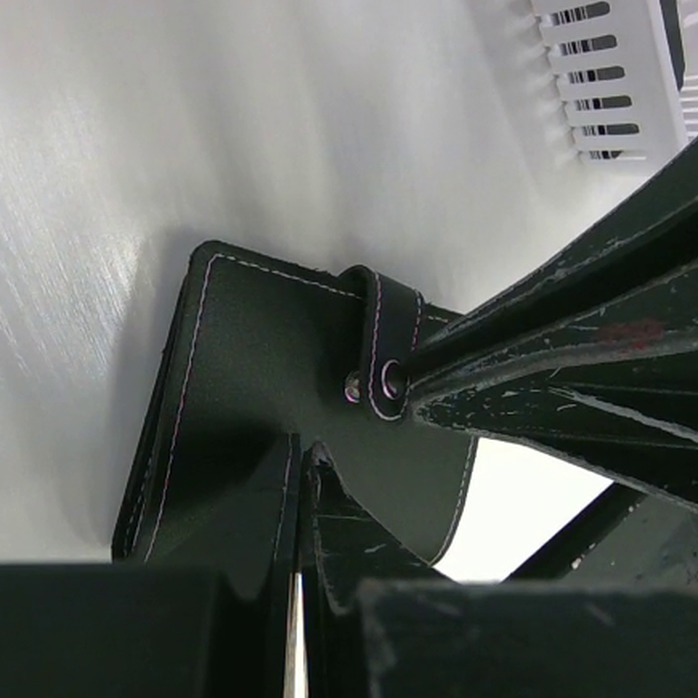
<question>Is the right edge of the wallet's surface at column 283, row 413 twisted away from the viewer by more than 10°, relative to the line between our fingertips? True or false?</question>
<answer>true</answer>
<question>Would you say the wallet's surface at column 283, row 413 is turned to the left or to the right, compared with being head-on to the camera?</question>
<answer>to the right</answer>
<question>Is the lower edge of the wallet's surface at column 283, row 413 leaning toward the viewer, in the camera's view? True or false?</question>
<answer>false</answer>
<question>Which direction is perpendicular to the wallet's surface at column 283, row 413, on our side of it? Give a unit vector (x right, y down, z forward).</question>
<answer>(0.61, 0.15, -0.78)</answer>
